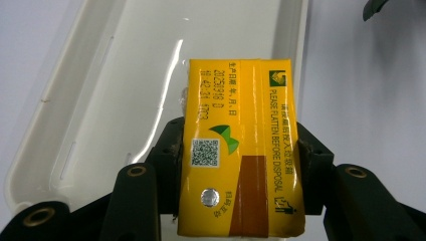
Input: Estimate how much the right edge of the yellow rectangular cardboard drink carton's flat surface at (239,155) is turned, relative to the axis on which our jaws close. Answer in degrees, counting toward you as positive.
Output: 2
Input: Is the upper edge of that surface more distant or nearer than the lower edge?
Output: More distant
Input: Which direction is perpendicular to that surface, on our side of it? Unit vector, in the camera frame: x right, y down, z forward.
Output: x=-0.03, y=-0.31, z=-0.95
